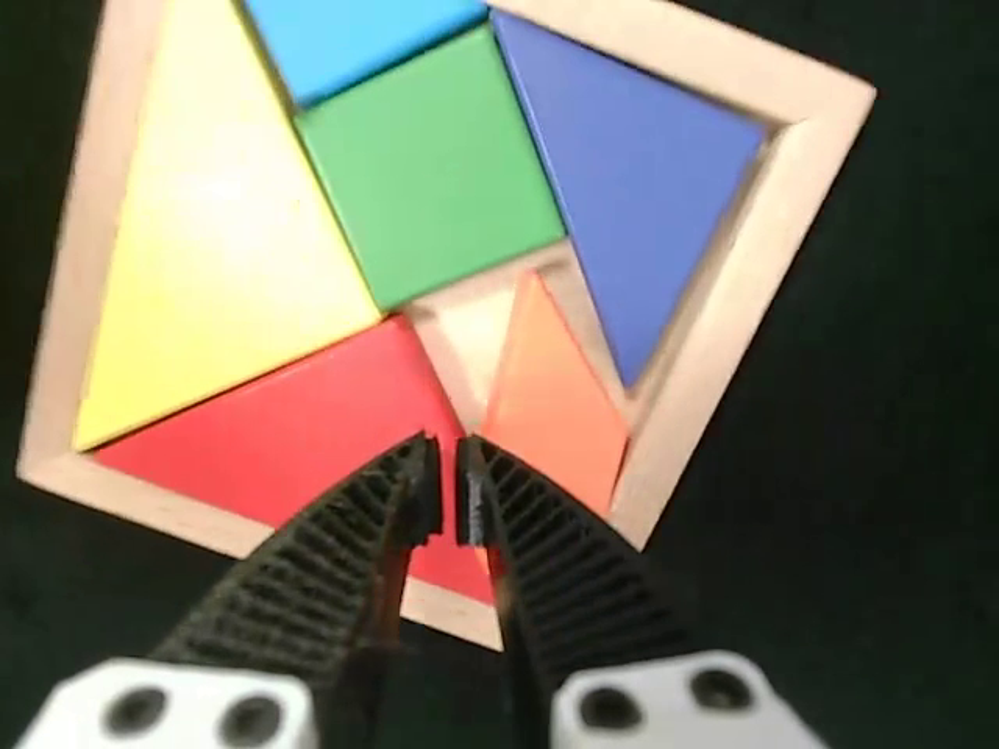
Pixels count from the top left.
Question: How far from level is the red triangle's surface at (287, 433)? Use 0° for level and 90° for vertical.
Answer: 1°

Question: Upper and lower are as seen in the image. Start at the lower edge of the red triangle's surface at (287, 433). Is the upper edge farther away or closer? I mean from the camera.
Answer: Closer

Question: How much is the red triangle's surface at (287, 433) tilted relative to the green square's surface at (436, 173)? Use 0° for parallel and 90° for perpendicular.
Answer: 1°

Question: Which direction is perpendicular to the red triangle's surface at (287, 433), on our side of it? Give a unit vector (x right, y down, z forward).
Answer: (-0.05, 0.32, -0.94)

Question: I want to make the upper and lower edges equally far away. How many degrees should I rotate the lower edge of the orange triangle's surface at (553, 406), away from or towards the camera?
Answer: Turn it 20° towards the camera

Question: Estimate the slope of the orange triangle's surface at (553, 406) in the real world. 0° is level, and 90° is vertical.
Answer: 2°

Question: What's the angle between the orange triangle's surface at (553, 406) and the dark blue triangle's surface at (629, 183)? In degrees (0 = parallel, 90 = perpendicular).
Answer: 1°

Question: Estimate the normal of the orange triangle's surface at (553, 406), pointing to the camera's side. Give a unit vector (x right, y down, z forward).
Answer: (-0.06, 0.31, -0.95)

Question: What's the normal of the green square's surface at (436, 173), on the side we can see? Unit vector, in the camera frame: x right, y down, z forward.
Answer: (-0.05, 0.31, -0.95)

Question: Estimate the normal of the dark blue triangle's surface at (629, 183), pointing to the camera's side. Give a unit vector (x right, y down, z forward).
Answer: (-0.06, 0.32, -0.94)

